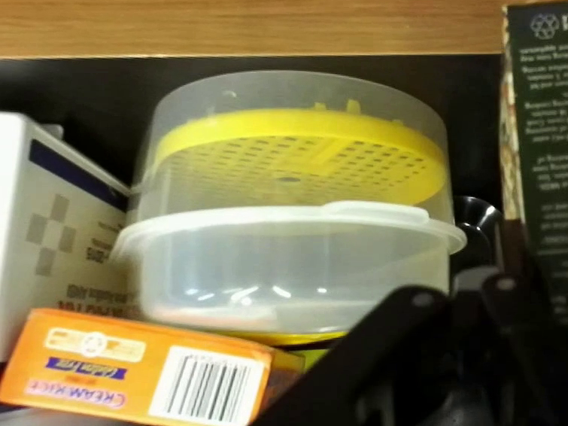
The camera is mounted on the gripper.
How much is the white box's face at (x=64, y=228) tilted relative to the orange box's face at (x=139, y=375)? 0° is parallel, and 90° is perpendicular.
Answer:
89°
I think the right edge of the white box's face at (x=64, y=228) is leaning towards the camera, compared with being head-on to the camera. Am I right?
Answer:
No
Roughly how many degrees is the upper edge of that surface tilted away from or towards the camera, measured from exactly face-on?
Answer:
Away from the camera by 1°
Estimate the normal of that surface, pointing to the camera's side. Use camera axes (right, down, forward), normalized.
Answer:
[0.99, -0.01, -0.14]
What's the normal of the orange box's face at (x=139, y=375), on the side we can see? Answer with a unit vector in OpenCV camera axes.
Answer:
[-0.12, -0.27, -0.96]
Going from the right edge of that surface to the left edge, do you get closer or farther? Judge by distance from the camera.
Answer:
Farther
